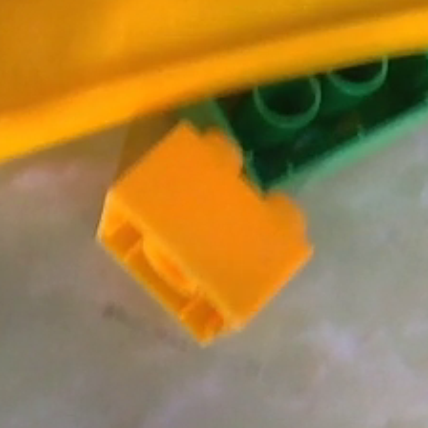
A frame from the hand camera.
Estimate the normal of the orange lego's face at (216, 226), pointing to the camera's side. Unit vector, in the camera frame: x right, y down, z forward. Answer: x=0.20, y=-0.25, z=-0.95
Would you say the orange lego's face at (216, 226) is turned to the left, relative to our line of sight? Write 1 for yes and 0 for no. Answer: 0
